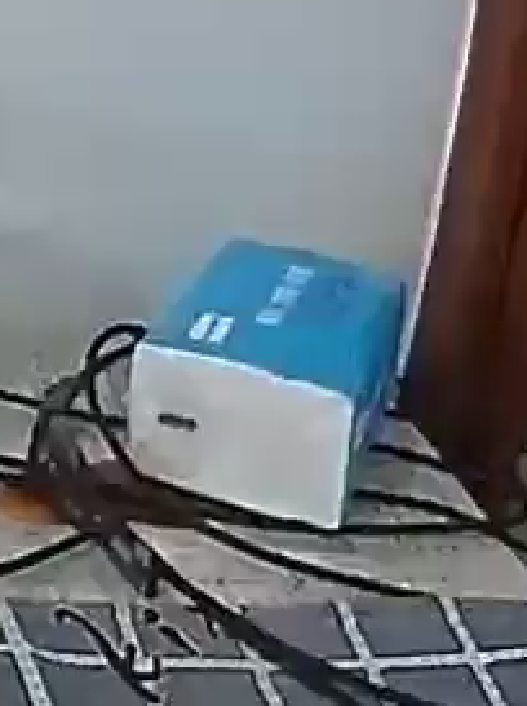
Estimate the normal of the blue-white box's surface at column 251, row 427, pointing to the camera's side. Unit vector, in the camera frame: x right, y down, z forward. (-0.21, 0.28, -0.94)
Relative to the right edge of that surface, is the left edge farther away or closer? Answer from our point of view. Farther away.
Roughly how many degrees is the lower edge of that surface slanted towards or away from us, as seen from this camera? Away by 19°.
